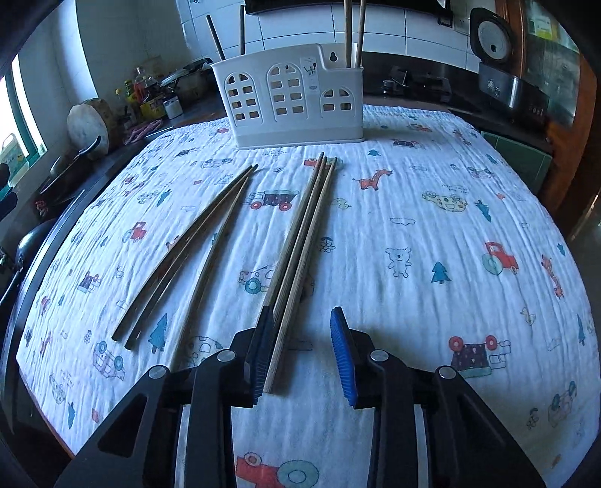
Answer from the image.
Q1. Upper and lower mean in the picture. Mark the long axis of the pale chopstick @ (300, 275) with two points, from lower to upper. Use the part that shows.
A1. (265, 392) and (334, 157)

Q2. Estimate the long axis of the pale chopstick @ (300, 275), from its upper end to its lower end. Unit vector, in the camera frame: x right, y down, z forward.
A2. (-0.25, 0.76, -0.60)

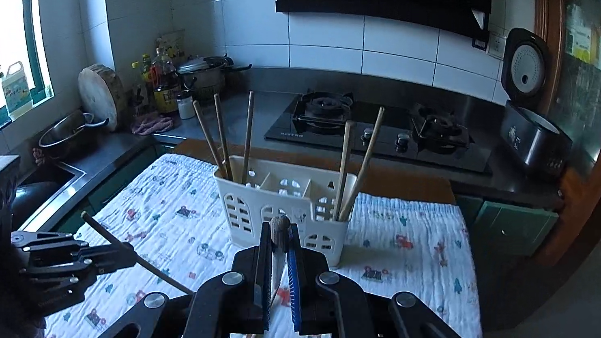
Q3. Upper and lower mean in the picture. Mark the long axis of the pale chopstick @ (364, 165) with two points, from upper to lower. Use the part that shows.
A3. (383, 107) and (342, 222)

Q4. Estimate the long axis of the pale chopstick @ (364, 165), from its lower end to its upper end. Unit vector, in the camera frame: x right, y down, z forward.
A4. (0.26, -0.90, -0.34)

